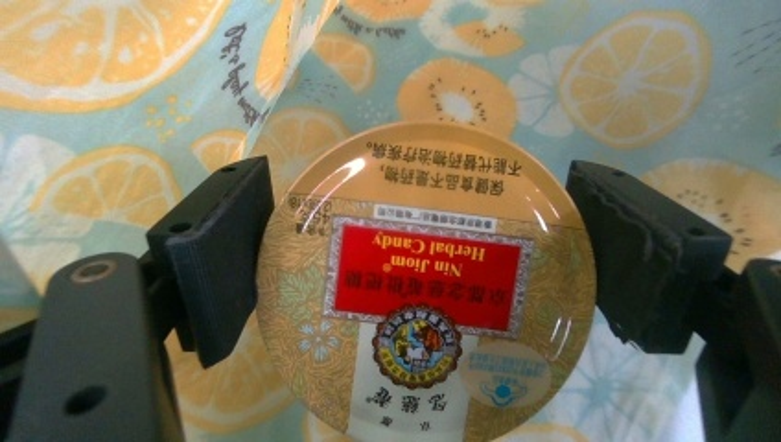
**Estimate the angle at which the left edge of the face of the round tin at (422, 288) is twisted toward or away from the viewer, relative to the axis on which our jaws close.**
Away from the viewer by 2°

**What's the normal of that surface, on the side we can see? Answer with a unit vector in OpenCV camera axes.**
(-0.04, 0.02, -1.00)

